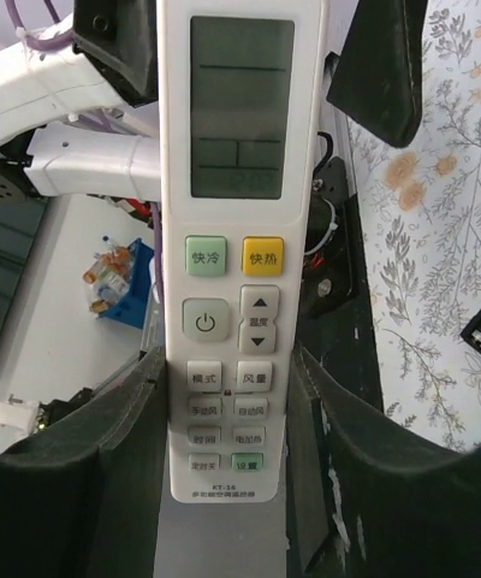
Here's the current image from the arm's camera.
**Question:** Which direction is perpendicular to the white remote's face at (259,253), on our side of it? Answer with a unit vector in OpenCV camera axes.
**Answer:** (0.04, 0.43, -0.90)

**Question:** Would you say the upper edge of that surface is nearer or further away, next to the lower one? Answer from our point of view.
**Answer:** Nearer.

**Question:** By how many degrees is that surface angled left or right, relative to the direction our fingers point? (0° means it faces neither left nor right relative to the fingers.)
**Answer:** 2 degrees right.

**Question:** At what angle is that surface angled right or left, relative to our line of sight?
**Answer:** 4 degrees right.

